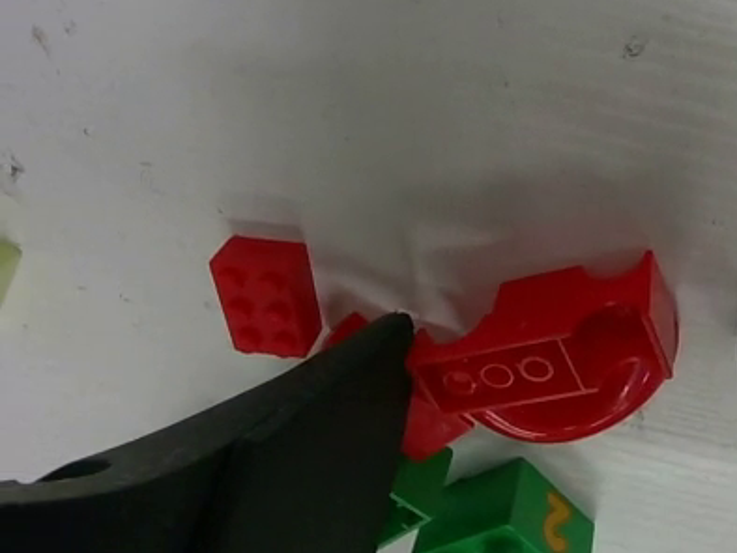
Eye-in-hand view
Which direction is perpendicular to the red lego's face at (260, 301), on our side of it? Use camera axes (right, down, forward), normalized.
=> [-0.30, 0.53, -0.79]
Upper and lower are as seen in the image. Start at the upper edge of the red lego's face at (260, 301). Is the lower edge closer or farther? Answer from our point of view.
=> farther
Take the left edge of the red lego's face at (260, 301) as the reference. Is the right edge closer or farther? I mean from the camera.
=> closer
